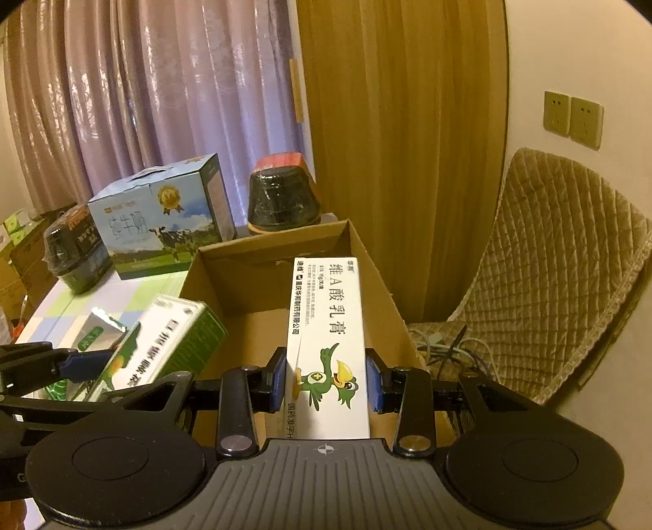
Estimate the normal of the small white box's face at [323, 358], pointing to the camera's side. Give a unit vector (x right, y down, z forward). x=-0.01, y=-0.69, z=-0.73
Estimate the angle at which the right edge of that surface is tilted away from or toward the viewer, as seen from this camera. Toward by 1 degree
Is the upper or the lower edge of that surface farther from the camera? Upper
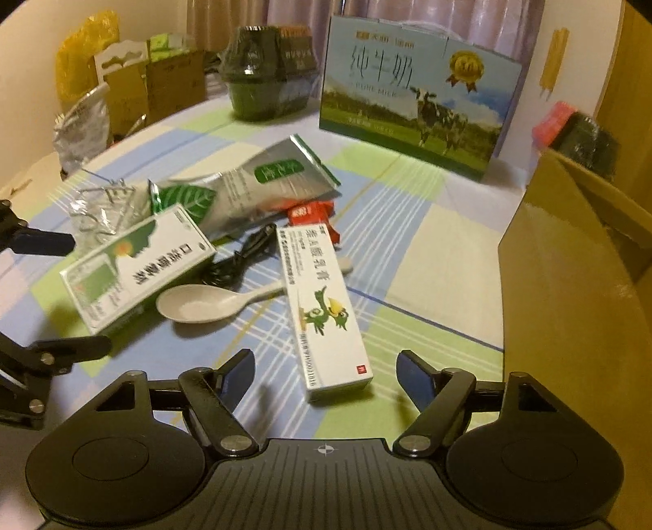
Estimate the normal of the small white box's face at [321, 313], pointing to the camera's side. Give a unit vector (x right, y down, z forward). x=0.08, y=-0.64, z=-0.76
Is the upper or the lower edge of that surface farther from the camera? Upper
